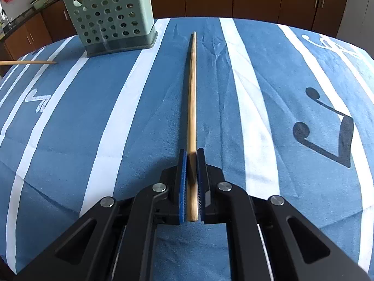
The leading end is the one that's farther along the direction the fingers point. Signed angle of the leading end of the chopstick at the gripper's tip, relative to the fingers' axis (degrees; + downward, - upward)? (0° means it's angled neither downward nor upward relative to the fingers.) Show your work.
Ends: upper (192, 31); lower (191, 221)
Axis, lower to upper (right, down, forward): x=0.02, y=-0.85, z=0.52
Fingers: x=0.03, y=-0.41, z=0.91
Result: -34
